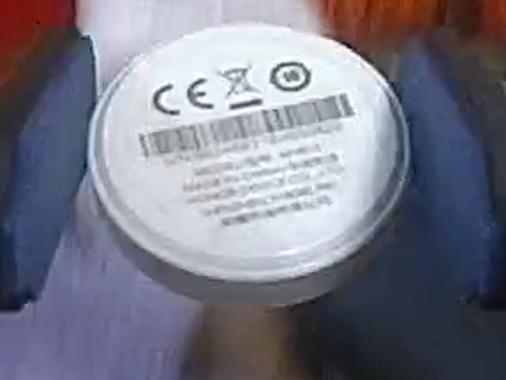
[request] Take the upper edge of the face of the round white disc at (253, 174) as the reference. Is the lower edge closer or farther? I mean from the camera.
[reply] Closer
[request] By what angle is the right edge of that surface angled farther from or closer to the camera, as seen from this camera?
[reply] 6° closer
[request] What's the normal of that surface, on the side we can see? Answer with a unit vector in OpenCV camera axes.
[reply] (-0.09, -0.50, -0.86)
